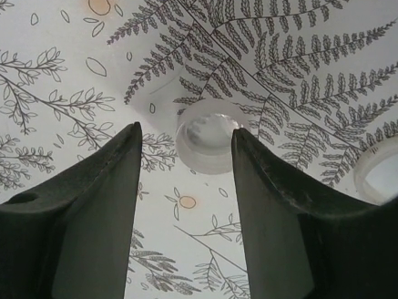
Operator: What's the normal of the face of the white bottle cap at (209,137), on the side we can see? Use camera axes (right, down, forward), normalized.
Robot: x=-0.03, y=0.59, z=-0.81
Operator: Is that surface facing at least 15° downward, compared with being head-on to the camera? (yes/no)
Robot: yes
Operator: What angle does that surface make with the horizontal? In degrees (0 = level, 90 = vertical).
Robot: 1°
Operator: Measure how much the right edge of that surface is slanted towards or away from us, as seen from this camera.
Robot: 0°
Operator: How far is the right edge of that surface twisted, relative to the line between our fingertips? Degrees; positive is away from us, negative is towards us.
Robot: -2
